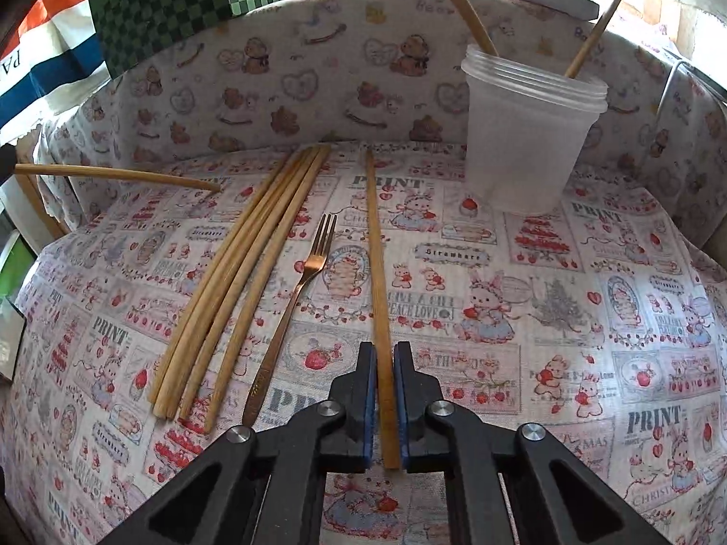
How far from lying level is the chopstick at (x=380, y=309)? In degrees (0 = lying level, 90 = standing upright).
3°
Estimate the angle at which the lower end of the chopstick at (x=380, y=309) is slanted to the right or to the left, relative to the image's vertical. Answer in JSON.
{"direction": "right", "degrees": 4}
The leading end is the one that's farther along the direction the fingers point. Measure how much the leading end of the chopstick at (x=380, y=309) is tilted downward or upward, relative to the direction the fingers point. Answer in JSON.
{"direction": "up", "degrees": 34}
